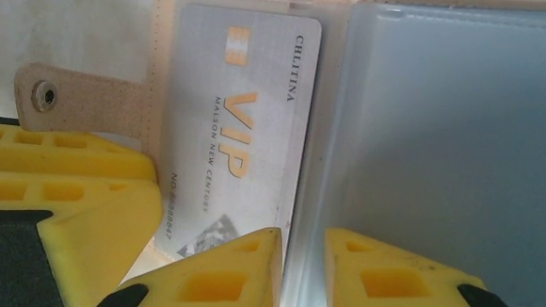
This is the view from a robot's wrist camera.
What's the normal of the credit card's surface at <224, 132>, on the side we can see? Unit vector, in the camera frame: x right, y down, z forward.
(-0.59, 0.15, -0.79)

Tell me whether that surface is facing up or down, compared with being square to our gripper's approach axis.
up

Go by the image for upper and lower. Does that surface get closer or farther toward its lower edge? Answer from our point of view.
farther

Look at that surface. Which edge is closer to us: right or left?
the right edge

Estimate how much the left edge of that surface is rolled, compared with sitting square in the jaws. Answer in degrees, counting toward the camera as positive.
-32

